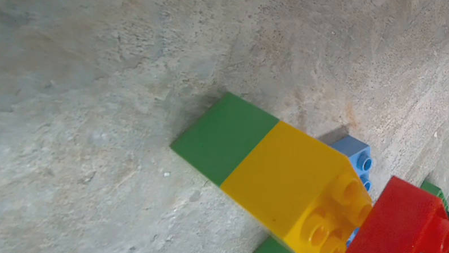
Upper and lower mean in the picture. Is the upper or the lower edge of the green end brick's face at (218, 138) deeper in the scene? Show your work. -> Normal (right, down, forward): [-0.52, -0.58, -0.62]
Result: The upper edge
